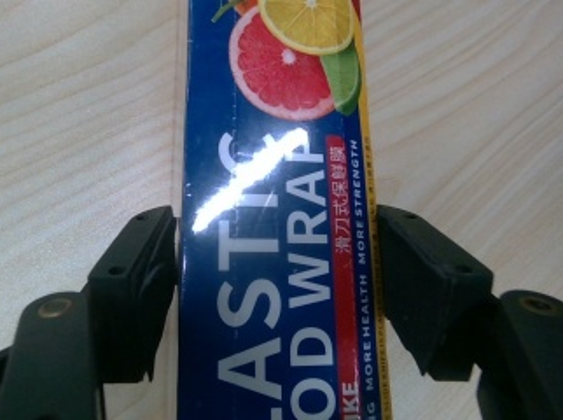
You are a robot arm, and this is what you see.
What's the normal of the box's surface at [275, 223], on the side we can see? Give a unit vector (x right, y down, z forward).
[0.21, -0.25, -0.95]
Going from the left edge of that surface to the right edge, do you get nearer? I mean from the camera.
no
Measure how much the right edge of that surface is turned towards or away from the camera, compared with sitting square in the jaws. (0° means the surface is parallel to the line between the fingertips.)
6 degrees away from the camera
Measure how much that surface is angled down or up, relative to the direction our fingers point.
32 degrees up
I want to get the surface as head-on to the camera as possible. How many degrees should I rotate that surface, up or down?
turn it 13 degrees down
